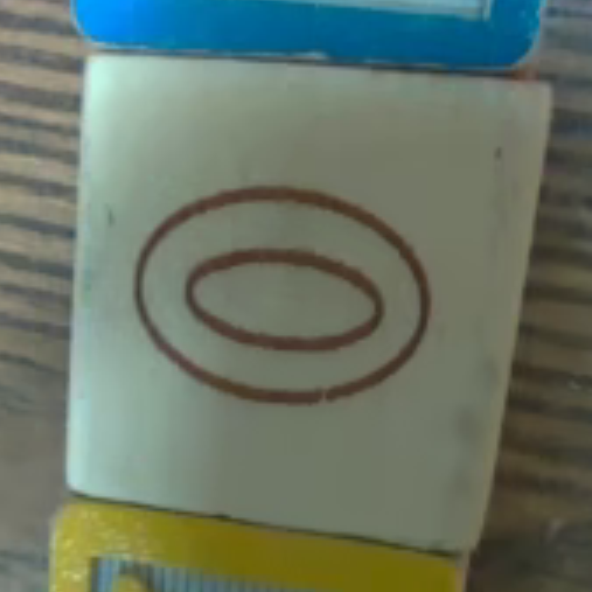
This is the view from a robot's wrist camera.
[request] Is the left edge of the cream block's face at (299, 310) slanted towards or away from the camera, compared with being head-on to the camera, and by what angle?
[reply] away by 7°
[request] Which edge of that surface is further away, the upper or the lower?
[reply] lower
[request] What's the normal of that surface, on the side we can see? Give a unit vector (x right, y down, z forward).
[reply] x=-0.13, y=0.15, z=-0.98
